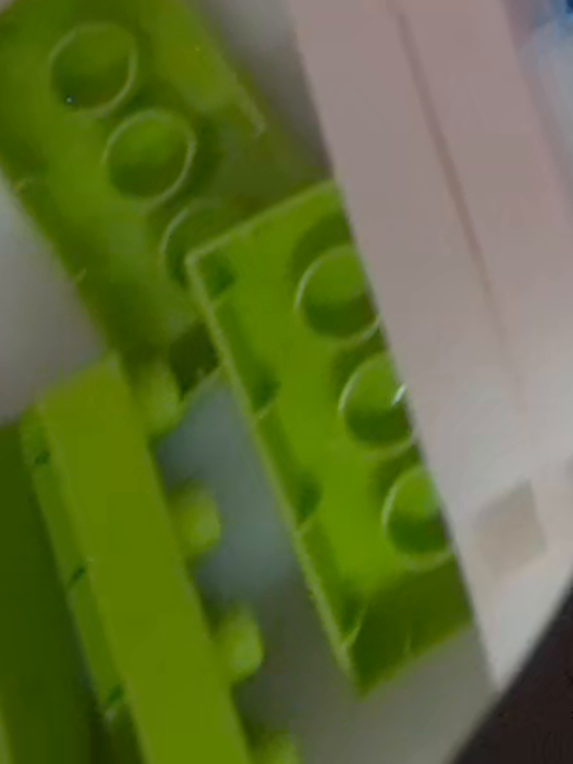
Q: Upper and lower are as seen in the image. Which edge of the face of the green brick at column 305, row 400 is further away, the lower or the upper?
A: the lower edge
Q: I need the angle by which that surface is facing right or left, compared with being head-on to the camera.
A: 8° left
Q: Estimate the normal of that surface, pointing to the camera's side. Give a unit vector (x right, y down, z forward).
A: x=-0.15, y=0.27, z=-0.95
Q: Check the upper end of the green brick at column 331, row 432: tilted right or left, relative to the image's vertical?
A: left
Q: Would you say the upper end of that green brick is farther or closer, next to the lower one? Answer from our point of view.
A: closer
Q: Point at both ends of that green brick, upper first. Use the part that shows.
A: column 256, row 215 and column 413, row 667
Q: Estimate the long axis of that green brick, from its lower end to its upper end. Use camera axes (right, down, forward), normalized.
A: x=-0.42, y=-0.89, z=-0.18
